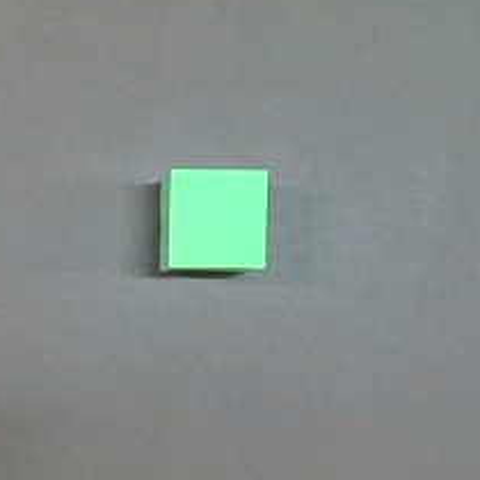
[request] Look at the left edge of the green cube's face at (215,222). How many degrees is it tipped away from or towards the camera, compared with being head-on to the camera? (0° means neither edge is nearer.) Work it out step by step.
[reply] Normal (right, down, forward): x=0.13, y=0.04, z=-0.99
Result: towards by 6°
